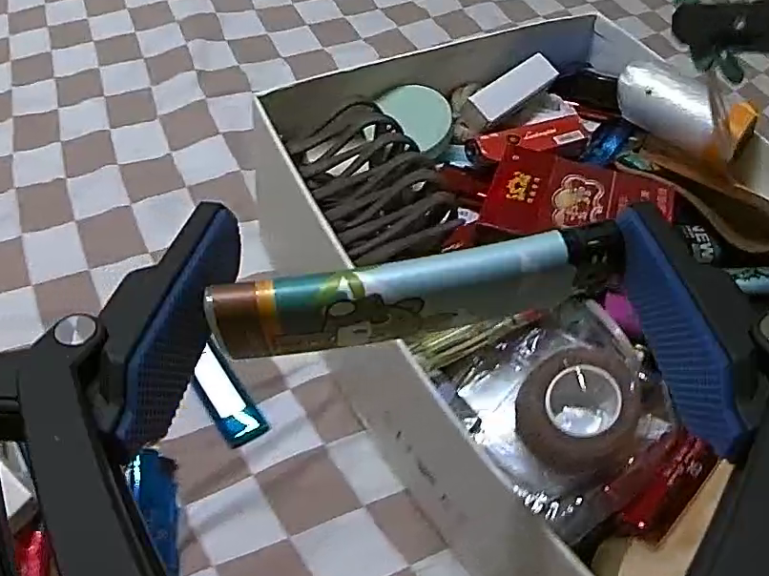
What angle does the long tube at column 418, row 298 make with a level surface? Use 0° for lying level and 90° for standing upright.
5 degrees
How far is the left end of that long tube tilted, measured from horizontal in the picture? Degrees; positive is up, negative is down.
-10
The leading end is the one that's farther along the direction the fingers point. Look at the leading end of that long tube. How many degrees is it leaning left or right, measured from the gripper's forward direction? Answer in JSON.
{"direction": "right", "degrees": 75}
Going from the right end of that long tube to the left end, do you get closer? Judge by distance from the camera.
yes
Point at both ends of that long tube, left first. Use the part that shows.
column 207, row 326 and column 626, row 249
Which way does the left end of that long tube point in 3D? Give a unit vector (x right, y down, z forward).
x=-0.98, y=0.17, z=-0.13
